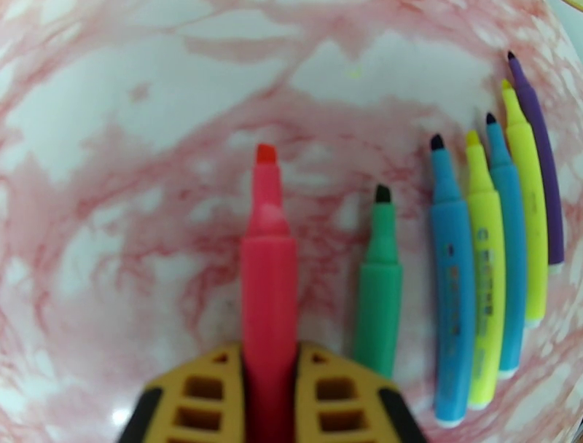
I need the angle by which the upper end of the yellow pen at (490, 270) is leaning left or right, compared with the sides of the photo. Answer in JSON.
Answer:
{"direction": "left", "degrees": 2}
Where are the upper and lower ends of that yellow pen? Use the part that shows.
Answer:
(469, 131) and (479, 409)
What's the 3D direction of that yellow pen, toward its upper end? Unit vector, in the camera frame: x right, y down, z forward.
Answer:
(-0.12, -0.99, 0.06)
